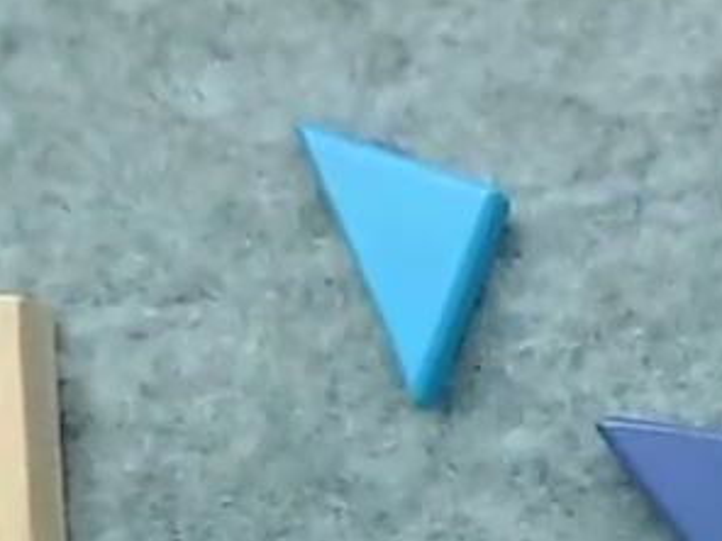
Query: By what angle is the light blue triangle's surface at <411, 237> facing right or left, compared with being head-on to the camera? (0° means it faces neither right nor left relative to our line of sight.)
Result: left by 21 degrees
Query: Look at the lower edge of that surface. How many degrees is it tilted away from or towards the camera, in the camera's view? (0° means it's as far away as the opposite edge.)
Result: towards the camera by 16 degrees
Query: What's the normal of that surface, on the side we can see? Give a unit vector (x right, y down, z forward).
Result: [-0.38, -0.23, -0.90]
